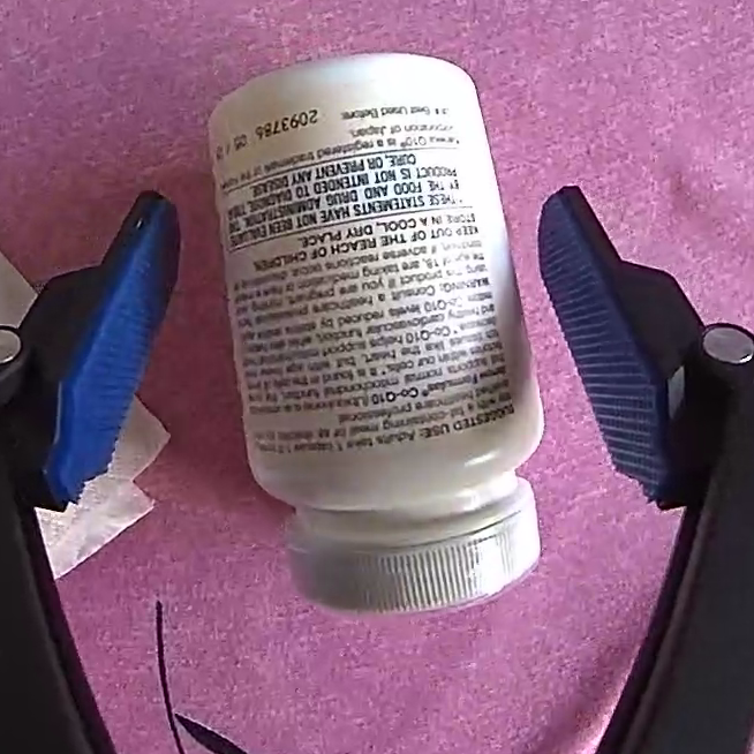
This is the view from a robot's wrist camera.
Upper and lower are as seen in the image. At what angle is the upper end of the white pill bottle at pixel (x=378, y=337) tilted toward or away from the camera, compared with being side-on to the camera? Toward the camera by 3°.
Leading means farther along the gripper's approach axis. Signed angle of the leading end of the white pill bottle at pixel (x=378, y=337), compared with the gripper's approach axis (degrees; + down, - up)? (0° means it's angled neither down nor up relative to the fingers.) -53
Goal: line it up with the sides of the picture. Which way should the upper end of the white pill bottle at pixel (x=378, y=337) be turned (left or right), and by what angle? Turn it right by 7°.
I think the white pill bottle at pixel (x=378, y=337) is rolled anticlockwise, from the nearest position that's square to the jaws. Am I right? Yes.
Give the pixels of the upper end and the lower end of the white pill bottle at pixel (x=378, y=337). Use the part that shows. (x=345, y=57) and (x=411, y=612)
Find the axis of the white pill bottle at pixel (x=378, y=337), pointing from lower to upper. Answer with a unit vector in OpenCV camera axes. (-0.12, -0.99, -0.10)
